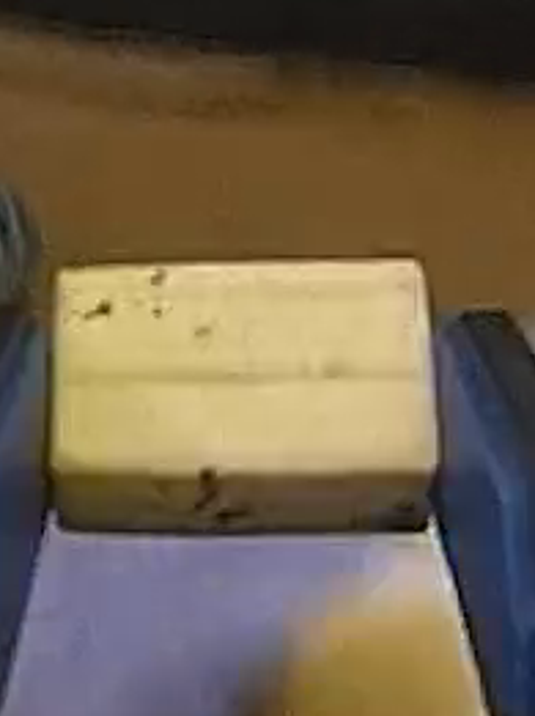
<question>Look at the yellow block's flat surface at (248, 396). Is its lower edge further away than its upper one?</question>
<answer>No.</answer>
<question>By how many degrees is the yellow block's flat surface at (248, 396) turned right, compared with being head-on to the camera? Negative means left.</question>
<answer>-2</answer>
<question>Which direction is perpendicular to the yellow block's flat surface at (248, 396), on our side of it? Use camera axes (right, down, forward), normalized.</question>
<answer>x=-0.02, y=-0.65, z=-0.76</answer>
